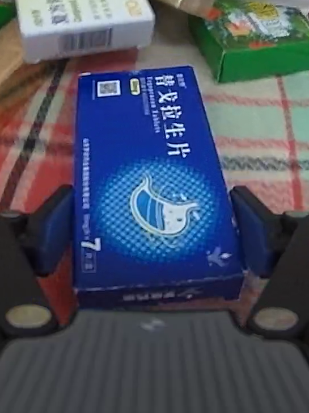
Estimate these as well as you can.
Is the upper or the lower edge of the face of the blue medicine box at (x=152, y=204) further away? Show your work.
Normal (right, down, forward): x=0.00, y=-0.57, z=-0.82
Result: the upper edge
